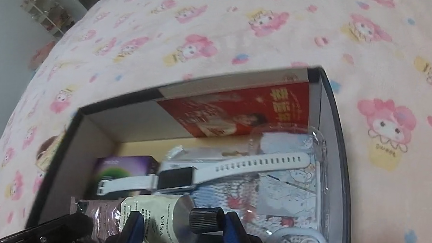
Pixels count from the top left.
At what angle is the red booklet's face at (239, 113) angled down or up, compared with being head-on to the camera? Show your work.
Normal (right, down, forward): [-0.11, 0.86, -0.49]
Result: 58° down

